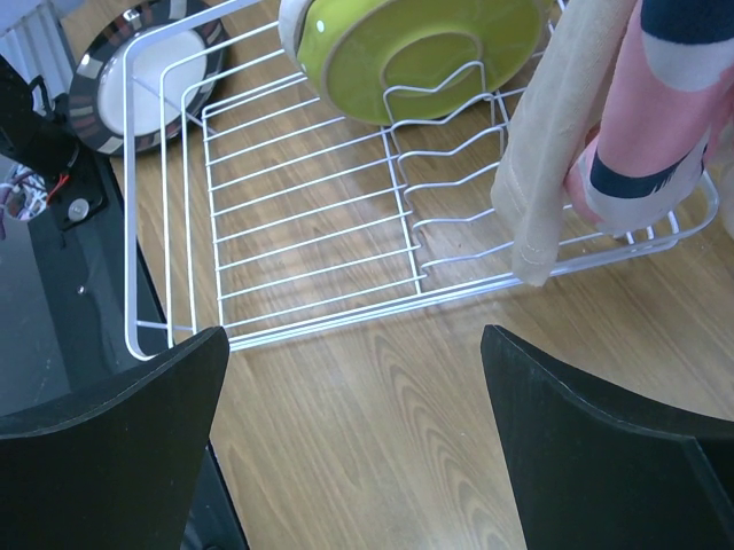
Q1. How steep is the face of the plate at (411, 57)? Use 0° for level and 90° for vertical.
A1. 83°

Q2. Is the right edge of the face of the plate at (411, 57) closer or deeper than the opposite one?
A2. deeper

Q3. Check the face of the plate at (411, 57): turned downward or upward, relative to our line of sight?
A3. downward

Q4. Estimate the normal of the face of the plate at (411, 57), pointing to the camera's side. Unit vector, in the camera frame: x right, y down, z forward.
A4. x=0.20, y=0.96, z=-0.19

